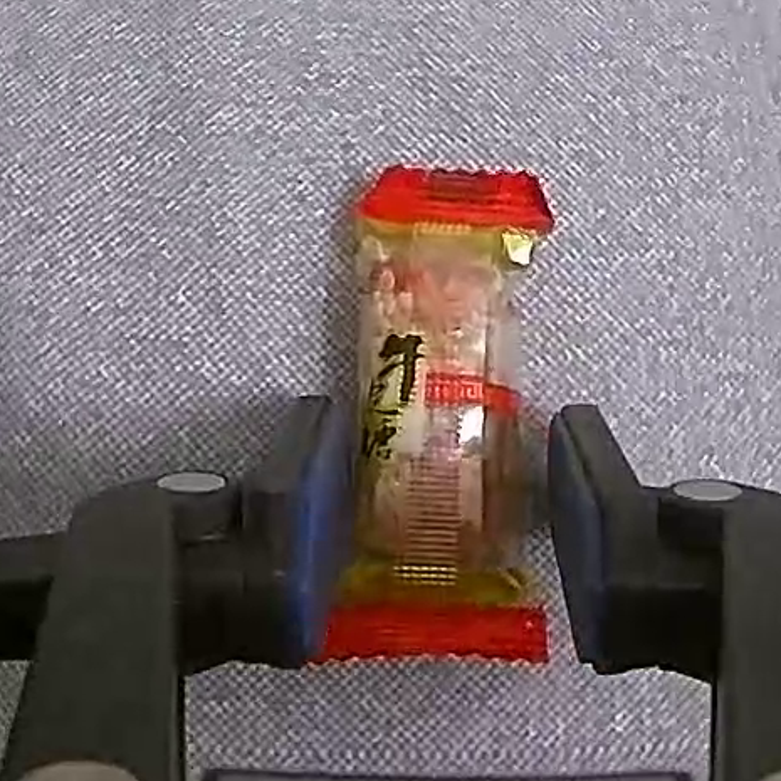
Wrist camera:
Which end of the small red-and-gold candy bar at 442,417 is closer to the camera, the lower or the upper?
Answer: lower
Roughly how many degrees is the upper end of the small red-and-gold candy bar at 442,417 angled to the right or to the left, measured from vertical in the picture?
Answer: 1 degree left
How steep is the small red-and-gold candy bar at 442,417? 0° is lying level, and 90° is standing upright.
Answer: 3 degrees
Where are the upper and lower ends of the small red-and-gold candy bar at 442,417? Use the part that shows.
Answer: 439,168 and 445,665
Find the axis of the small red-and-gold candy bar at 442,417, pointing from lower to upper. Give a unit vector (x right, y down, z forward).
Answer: x=0.00, y=-0.96, z=0.29
